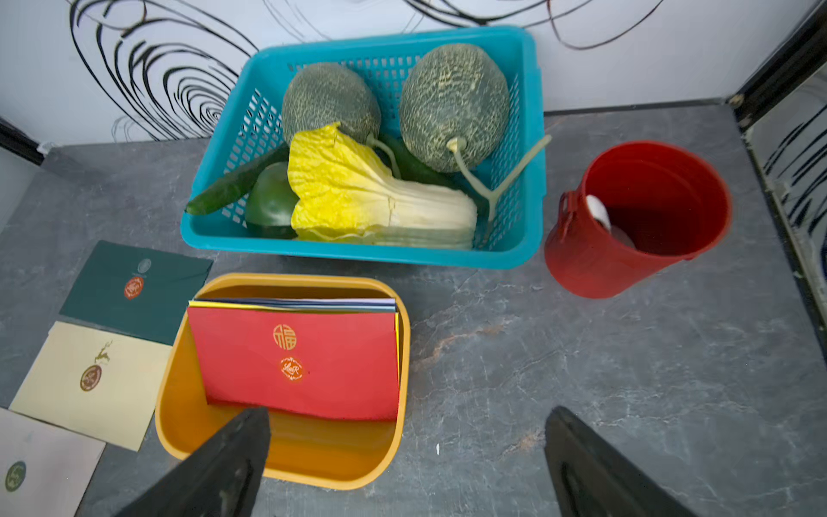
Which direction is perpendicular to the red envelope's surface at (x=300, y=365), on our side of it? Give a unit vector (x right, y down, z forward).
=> (-0.15, 0.27, -0.95)
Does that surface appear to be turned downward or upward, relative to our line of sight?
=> down
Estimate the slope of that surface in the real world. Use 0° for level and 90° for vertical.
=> 36°
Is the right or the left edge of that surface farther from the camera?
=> left
